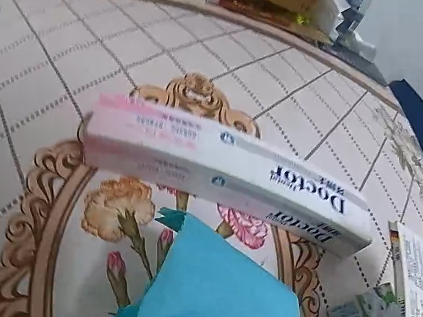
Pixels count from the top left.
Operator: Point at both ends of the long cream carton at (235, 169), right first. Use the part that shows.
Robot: (372, 239) and (86, 124)
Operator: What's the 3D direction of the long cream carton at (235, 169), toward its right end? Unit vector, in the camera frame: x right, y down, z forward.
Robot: [0.93, 0.32, 0.16]
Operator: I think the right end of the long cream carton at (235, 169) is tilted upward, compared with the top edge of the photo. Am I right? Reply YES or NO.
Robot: NO
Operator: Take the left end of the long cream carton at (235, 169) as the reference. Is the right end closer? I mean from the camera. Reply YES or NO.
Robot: NO
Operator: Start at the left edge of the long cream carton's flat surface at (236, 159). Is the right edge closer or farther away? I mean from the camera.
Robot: Farther away.
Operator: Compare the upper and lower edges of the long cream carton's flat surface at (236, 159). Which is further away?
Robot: Upper.
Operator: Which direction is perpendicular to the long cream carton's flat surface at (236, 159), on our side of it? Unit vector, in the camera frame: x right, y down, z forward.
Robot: [0.34, -0.64, -0.69]
